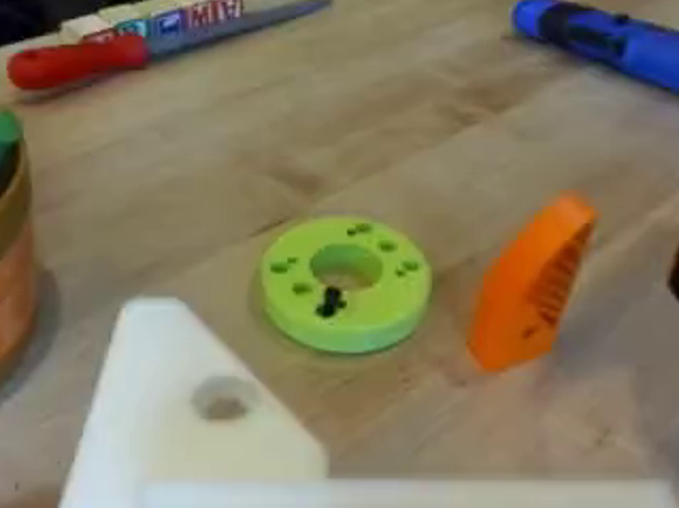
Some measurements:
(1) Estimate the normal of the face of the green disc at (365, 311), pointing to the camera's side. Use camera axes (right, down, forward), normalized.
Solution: x=0.06, y=-0.75, z=-0.66
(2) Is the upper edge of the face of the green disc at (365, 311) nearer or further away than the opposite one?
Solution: further away
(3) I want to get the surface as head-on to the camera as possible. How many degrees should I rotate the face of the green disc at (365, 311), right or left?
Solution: turn it 7 deg left
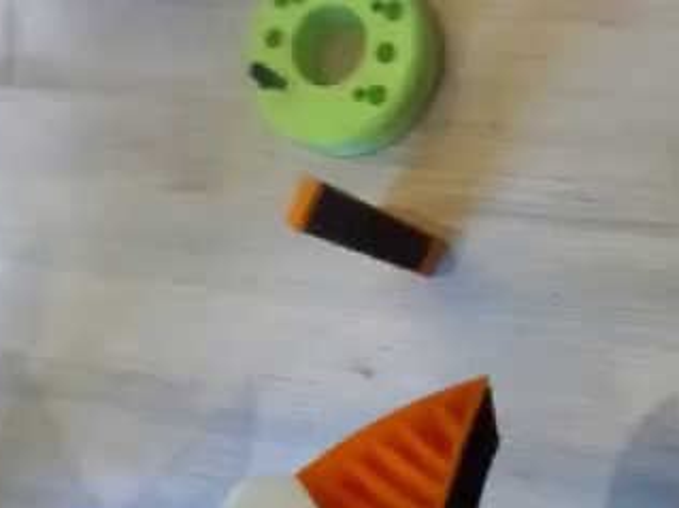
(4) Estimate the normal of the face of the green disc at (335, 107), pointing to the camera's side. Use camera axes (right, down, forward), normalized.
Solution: x=-0.56, y=-0.16, z=-0.81
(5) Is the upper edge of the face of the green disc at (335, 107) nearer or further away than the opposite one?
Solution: further away
